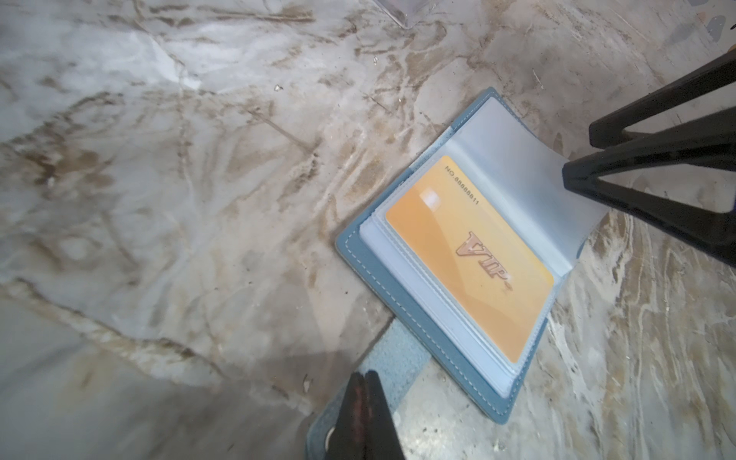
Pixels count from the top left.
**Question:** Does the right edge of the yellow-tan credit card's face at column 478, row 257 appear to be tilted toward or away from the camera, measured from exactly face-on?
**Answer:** away from the camera

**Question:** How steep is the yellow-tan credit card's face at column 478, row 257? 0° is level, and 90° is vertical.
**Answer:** 0 deg

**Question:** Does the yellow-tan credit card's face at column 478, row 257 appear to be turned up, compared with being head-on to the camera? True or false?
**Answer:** true

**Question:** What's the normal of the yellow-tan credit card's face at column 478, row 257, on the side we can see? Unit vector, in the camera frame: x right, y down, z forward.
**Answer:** [0.32, -0.33, -0.89]

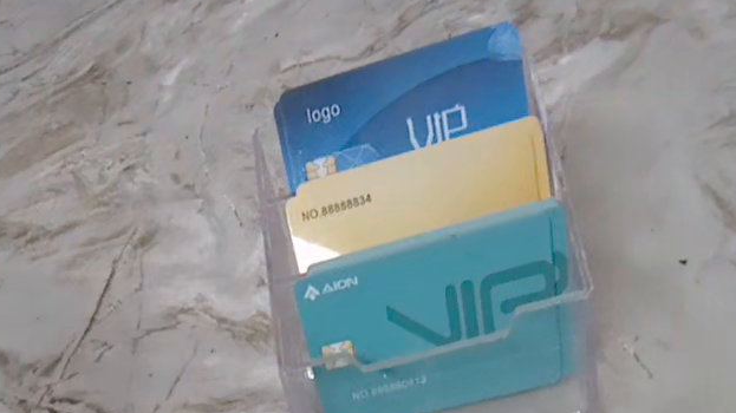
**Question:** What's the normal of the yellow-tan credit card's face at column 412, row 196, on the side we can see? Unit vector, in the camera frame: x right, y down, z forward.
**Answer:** [-0.12, -0.42, -0.90]

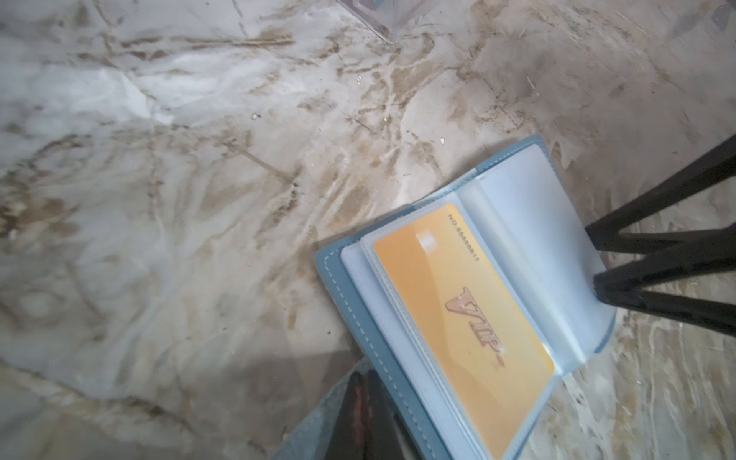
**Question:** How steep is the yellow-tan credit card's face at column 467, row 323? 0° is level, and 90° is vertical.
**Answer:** 6 deg

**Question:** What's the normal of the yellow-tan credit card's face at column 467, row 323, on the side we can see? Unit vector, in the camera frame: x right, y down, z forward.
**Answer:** [0.38, -0.41, -0.83]

